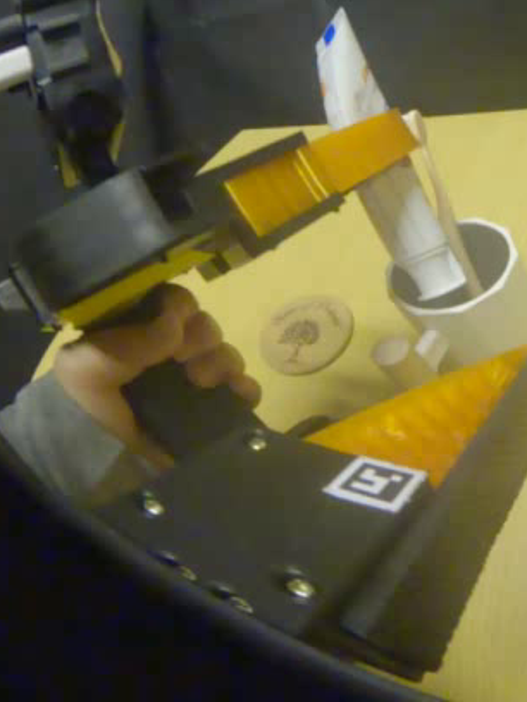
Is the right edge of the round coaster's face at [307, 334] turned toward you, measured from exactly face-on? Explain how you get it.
Normal (right, down, forward): x=-0.56, y=-0.55, z=-0.62
Result: yes

